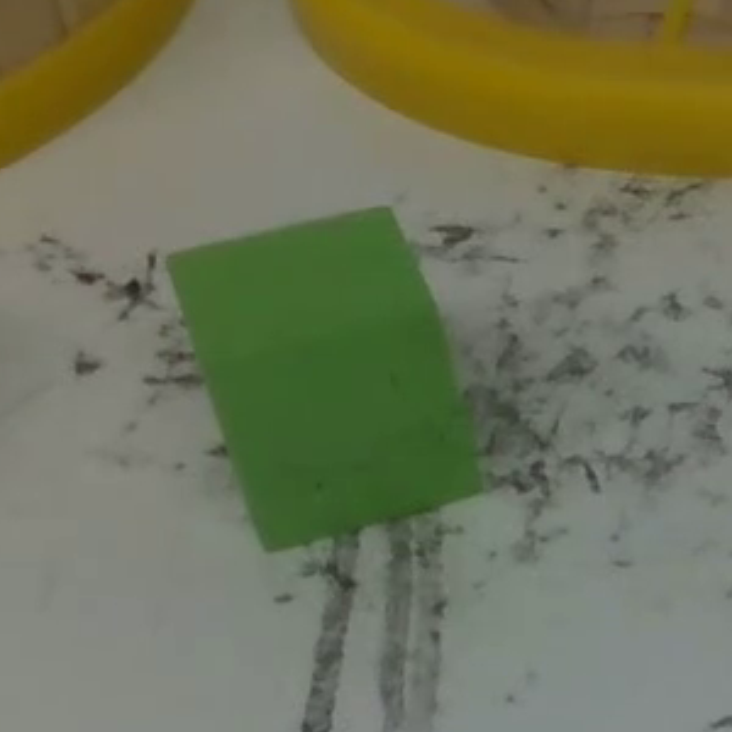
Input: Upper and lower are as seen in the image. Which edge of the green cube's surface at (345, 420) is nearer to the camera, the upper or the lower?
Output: upper
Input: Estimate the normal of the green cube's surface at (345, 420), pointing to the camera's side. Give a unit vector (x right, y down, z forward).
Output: (0.14, 0.50, -0.85)
